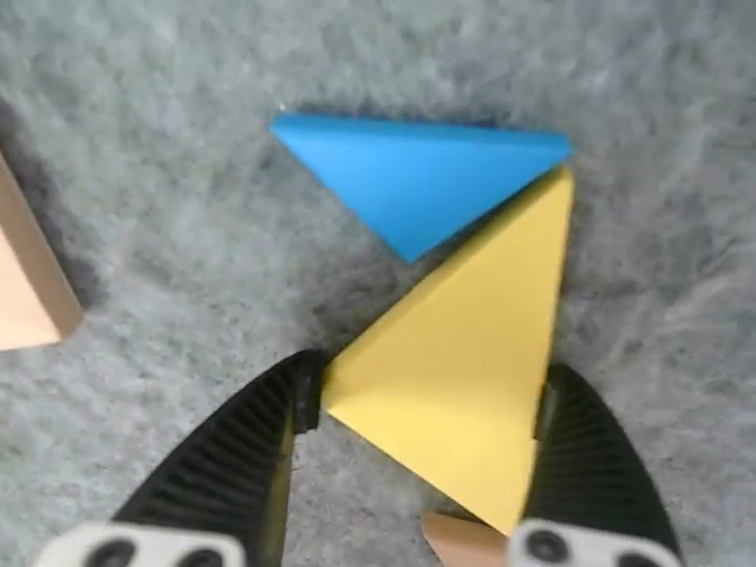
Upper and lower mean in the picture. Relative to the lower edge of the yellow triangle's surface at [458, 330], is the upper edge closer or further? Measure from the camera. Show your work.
Normal (right, down, forward): x=-0.09, y=0.53, z=-0.84
Result: closer

